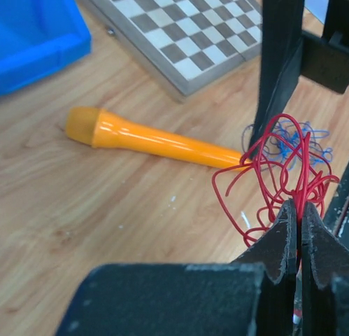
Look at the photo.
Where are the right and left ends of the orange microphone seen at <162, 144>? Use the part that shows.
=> <240, 161> and <66, 122>
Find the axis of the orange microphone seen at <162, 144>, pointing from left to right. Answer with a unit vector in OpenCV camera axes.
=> x=0.96, y=0.19, z=0.19
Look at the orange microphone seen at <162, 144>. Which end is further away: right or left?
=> right
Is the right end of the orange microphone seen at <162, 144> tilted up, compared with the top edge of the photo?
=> nope
